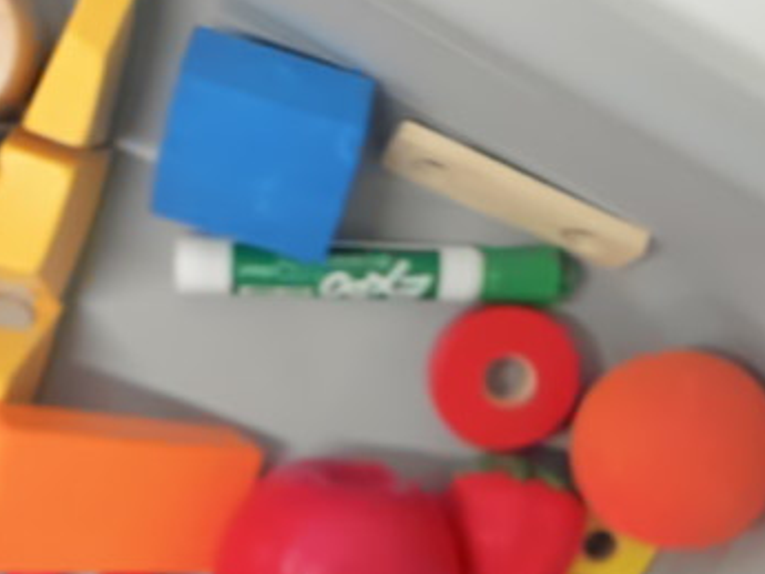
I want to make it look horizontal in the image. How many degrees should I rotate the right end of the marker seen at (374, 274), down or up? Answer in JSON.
{"turn": "up", "degrees": 1}
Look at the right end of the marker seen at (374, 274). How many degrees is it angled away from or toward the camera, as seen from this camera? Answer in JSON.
{"direction": "away", "degrees": 5}
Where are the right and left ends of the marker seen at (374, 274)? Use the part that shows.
(577, 278) and (176, 270)
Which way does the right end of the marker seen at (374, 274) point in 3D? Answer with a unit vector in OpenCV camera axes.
[1.00, 0.03, 0.09]
